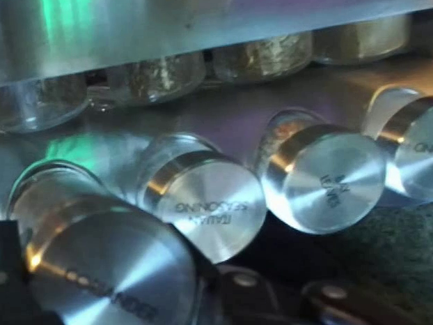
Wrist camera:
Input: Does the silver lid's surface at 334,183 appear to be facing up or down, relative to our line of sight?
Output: Down
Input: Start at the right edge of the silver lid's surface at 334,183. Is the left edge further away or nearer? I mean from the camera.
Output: Nearer
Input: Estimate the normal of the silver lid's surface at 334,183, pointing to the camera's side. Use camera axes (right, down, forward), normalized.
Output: x=0.37, y=0.25, z=-0.89
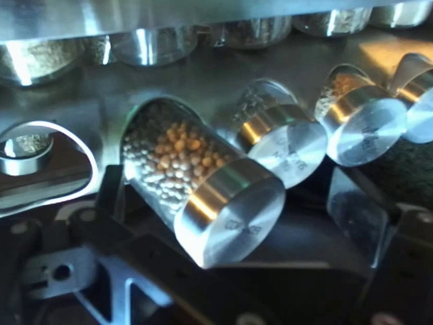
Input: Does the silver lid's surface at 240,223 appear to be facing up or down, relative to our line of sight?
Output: Down
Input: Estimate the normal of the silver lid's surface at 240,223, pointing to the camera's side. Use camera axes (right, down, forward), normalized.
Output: x=0.55, y=0.52, z=-0.66
